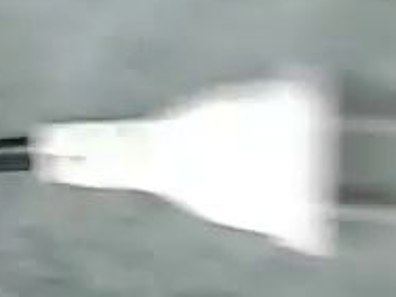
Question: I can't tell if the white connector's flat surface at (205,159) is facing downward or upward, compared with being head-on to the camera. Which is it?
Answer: down

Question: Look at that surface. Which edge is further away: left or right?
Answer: left

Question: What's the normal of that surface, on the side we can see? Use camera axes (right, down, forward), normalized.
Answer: (-0.18, 0.41, -0.90)

